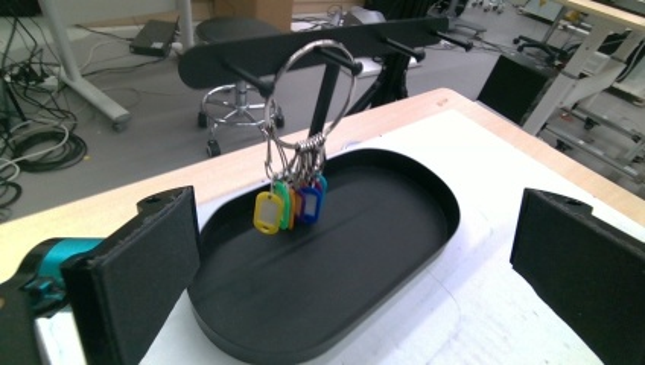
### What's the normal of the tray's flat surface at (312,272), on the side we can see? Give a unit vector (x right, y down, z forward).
[0.17, -0.72, -0.67]

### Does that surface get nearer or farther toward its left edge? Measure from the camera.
Nearer.

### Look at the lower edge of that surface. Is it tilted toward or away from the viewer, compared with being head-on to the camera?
Toward.

